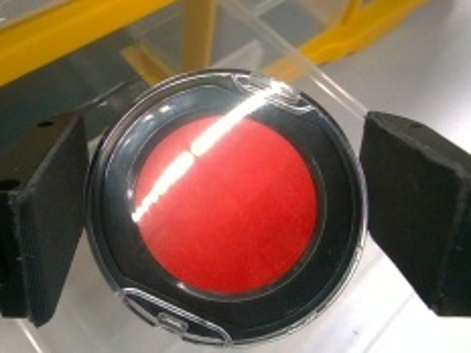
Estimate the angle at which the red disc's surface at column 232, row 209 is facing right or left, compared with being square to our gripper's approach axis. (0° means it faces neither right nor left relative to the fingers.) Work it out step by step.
Normal (right, down, forward): (0.07, -0.25, -0.97)
Fingers: (-0.09, -0.29, 0.95)
Result: 1° left
